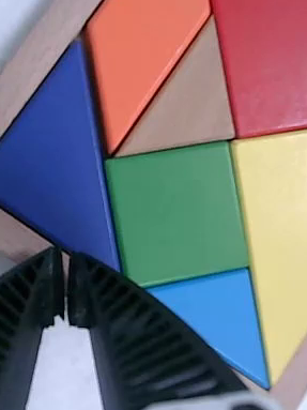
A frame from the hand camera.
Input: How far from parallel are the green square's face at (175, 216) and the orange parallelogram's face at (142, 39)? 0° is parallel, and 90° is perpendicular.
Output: 2 deg
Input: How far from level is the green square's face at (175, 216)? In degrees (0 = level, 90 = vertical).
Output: 2 deg
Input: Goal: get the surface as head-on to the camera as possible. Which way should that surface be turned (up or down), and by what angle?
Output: turn it 1 deg down
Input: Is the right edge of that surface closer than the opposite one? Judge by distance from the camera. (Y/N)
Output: N
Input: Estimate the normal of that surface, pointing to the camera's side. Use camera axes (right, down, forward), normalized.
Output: x=0.20, y=-0.04, z=-0.98
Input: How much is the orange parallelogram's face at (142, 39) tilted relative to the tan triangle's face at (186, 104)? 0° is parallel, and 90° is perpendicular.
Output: 2 deg
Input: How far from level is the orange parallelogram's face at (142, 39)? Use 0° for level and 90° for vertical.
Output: 1 deg
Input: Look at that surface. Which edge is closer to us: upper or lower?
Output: lower
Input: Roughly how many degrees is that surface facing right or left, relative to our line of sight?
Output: 11 deg right
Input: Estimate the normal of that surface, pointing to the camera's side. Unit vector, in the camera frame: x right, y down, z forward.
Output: x=0.20, y=-0.07, z=-0.98
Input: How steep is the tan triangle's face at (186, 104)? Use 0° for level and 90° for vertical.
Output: 2 deg
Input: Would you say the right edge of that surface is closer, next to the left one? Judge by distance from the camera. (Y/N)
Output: N
